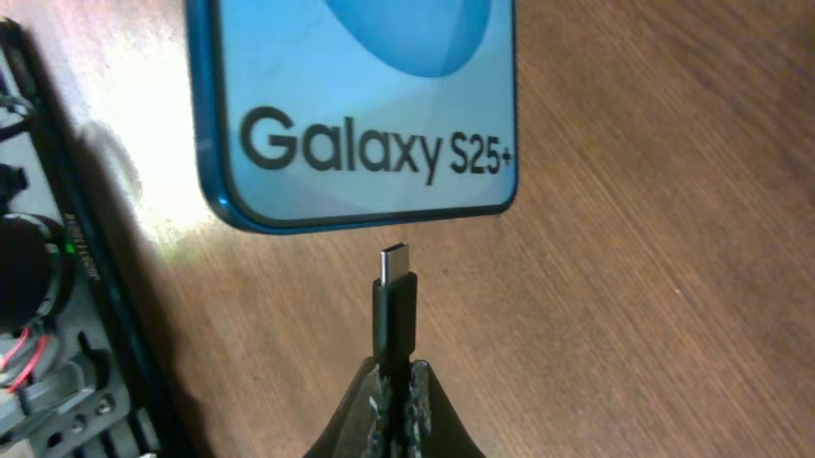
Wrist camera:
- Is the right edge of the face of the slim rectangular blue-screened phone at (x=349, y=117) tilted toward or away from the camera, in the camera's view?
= Away.
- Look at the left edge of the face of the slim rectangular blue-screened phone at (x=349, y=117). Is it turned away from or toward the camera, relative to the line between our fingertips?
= Toward.
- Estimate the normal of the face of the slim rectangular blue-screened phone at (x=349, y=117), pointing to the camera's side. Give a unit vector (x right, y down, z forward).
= x=0.70, y=0.03, z=-0.71
